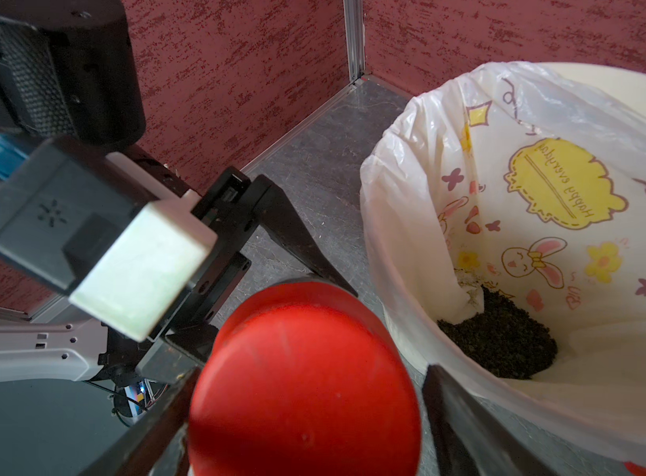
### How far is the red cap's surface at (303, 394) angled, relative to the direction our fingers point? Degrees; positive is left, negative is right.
-3

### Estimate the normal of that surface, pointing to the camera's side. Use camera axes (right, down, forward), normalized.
x=0.09, y=0.01, z=-1.00

